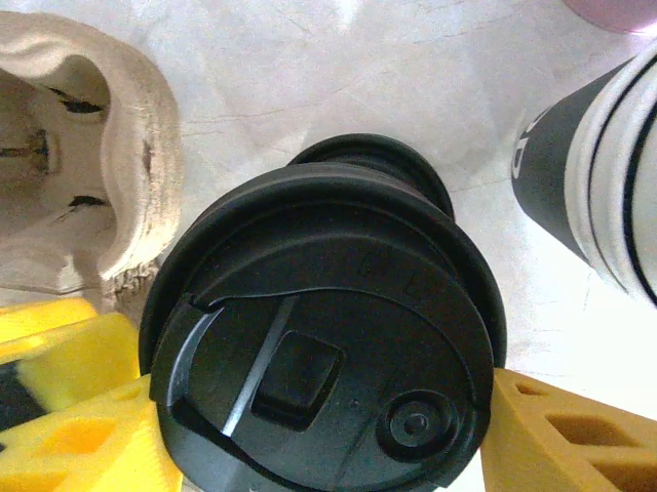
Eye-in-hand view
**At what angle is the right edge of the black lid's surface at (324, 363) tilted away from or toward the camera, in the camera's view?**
2° away from the camera

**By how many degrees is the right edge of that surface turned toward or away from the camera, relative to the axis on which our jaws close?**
2° away from the camera

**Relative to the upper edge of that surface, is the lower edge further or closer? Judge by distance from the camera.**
further

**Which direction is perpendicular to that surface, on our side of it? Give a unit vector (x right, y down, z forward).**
(0.04, 0.22, -0.97)

